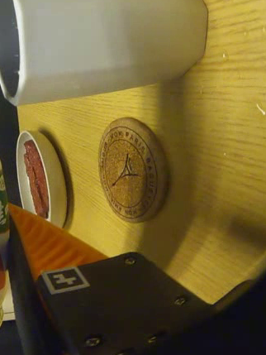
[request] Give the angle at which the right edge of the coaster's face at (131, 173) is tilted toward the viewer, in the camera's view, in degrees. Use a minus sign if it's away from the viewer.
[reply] 53
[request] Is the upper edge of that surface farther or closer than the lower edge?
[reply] closer
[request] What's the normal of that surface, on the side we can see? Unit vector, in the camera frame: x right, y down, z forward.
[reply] [-0.78, 0.22, -0.59]
